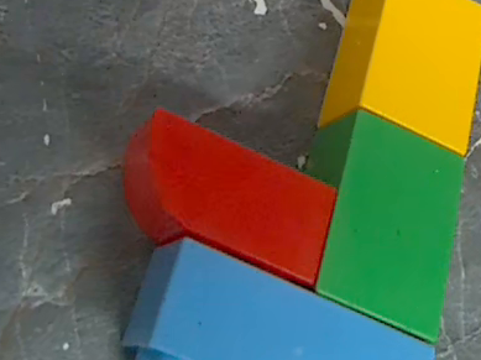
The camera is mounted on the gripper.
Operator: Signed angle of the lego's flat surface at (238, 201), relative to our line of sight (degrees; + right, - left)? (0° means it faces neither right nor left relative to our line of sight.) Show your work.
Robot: Normal (right, down, forward): x=0.29, y=-0.12, z=-0.95
Result: 17
